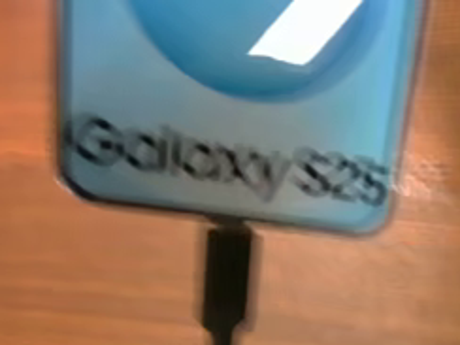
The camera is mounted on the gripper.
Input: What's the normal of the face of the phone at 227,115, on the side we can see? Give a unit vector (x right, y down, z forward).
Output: x=0.03, y=-0.03, z=-1.00
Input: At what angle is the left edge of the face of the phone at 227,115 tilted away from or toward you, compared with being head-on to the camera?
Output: toward me by 1°
